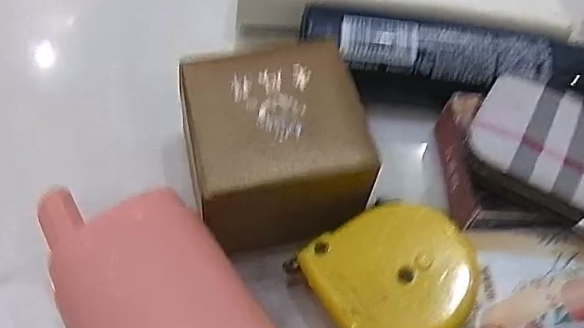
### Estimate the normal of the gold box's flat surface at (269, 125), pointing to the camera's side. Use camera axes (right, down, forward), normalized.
x=0.08, y=-0.53, z=-0.84

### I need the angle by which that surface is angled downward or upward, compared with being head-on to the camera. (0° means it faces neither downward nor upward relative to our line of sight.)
up by 36°

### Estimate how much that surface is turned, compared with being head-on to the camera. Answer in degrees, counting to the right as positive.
4

